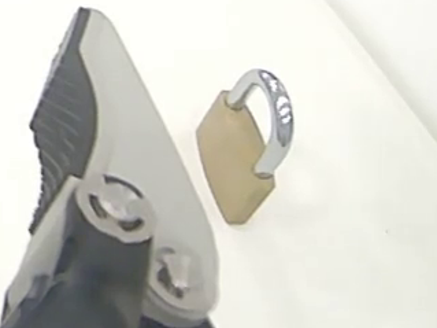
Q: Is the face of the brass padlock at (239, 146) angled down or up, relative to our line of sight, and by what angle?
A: Down by 4°
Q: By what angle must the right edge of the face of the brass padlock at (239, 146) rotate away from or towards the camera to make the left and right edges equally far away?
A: Turn it away from the camera by 54°
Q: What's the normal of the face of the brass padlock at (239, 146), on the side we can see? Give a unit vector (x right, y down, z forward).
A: (-0.82, 0.05, -0.57)
